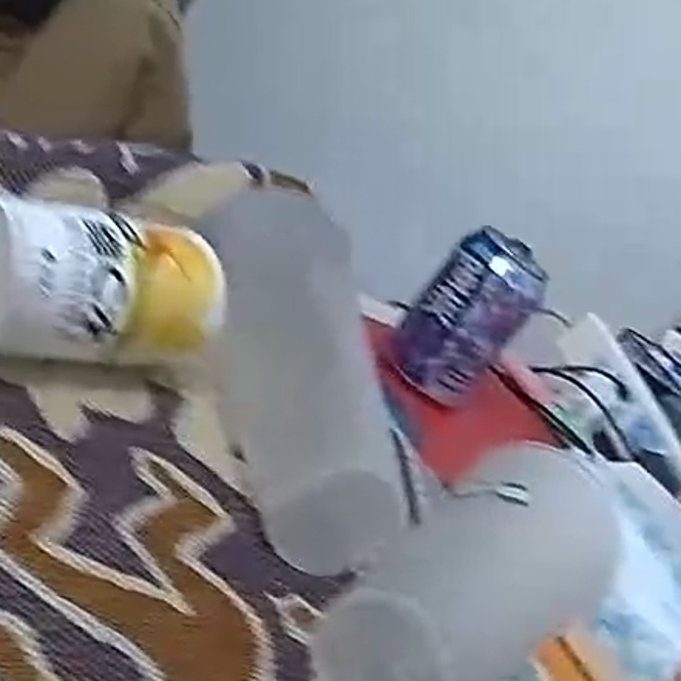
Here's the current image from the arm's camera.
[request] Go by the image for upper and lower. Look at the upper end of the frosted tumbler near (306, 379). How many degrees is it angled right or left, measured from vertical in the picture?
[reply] left by 10°
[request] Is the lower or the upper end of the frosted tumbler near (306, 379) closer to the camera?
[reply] lower
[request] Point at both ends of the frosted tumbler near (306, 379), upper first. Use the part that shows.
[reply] (267, 187) and (335, 573)
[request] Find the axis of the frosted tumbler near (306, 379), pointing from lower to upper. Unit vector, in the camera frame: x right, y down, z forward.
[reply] (-0.14, -0.68, 0.72)
